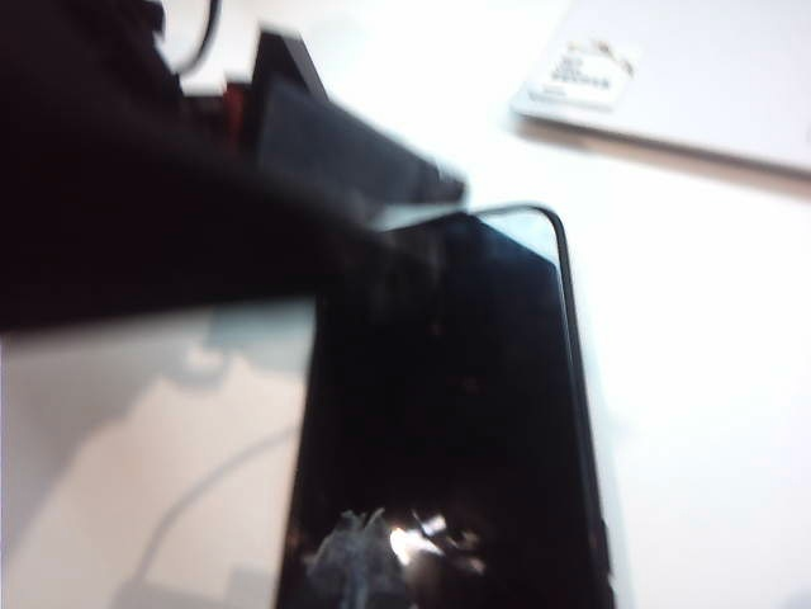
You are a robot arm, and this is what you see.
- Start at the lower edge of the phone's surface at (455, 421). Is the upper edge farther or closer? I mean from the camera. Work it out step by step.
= Normal (right, down, forward): x=-0.31, y=-0.47, z=-0.83
Result: farther
